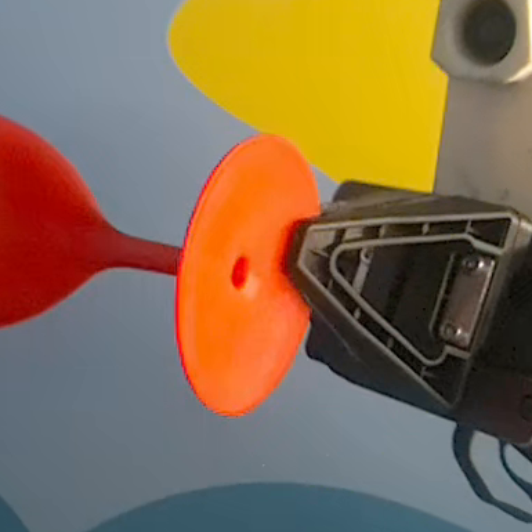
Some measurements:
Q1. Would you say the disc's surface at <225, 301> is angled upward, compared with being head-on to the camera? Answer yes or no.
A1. No

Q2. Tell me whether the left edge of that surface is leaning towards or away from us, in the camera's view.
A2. Towards

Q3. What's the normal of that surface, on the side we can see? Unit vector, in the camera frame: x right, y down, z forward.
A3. x=0.83, y=0.24, z=-0.51

